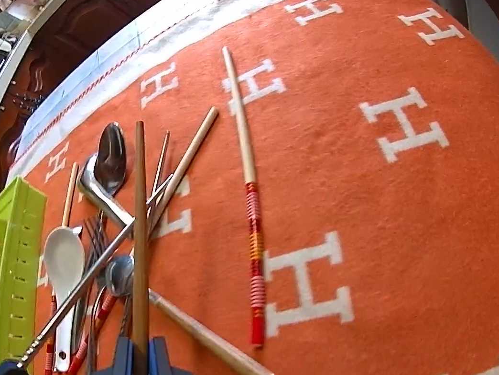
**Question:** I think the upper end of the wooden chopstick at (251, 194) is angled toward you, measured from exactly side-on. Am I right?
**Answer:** no

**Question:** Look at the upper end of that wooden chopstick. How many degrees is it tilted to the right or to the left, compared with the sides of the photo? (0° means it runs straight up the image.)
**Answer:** left by 6 degrees

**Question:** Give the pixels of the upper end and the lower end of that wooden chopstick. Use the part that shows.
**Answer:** (224, 46) and (256, 347)

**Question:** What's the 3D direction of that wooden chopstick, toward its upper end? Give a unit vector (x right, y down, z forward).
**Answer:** [-0.08, -0.85, 0.53]

